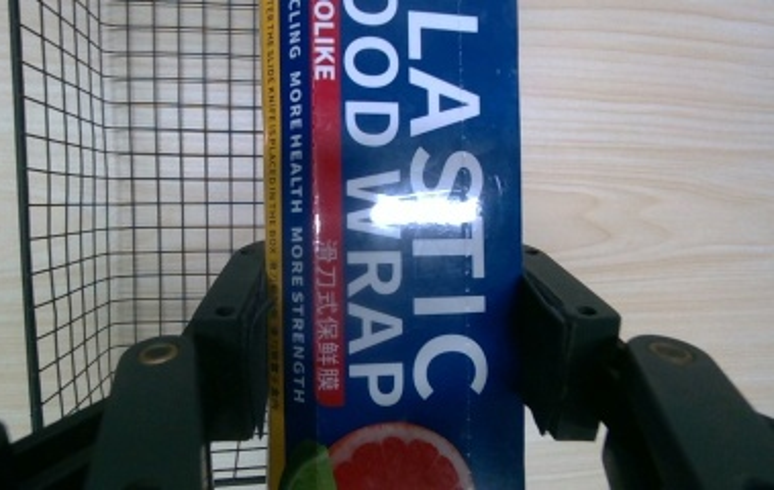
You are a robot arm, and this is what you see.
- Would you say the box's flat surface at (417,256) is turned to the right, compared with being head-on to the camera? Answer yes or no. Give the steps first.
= Normal (right, down, forward): (0.25, -0.06, -0.97)
Result: Yes.
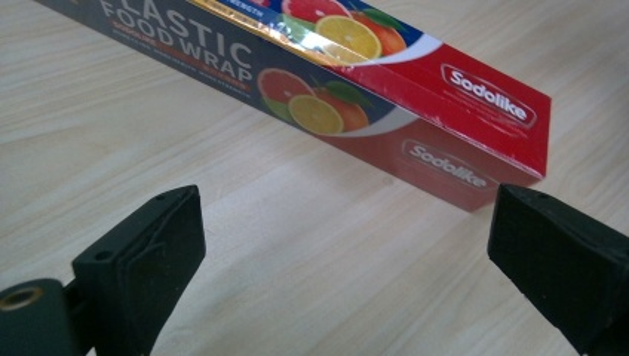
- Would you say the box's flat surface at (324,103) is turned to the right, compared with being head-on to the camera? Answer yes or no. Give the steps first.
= Normal (right, down, forward): (-0.38, 0.78, -0.50)
Result: No.
